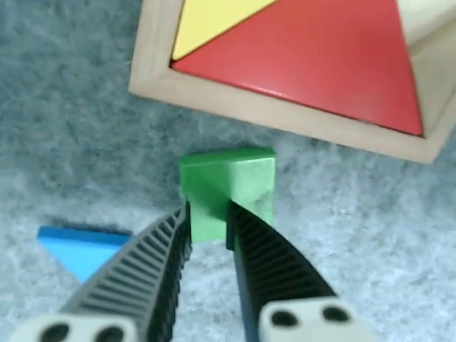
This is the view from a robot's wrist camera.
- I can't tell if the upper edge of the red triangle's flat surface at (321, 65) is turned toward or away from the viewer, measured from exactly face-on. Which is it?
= toward
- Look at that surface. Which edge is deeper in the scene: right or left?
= right
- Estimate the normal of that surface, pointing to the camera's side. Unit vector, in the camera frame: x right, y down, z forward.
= [0.28, 0.44, -0.85]
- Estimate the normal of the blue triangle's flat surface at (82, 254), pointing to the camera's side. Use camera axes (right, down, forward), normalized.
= [0.24, 0.46, -0.85]
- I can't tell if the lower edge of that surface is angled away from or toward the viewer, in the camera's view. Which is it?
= away
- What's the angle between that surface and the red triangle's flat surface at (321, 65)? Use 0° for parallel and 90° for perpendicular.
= 3°
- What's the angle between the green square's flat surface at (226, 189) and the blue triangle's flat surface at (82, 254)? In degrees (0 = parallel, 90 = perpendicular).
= 1°
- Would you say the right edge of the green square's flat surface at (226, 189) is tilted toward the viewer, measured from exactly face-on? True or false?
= false
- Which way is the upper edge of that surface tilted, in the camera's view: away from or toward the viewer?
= toward
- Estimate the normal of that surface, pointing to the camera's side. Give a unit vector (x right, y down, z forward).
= [0.23, 0.47, -0.85]
